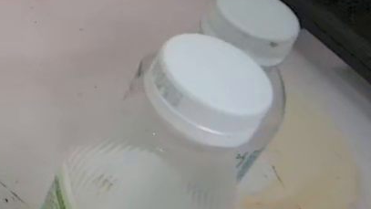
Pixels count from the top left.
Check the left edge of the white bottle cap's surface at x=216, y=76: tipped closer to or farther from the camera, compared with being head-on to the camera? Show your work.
Normal (right, down, forward): (0.38, -0.64, -0.67)
Result: closer

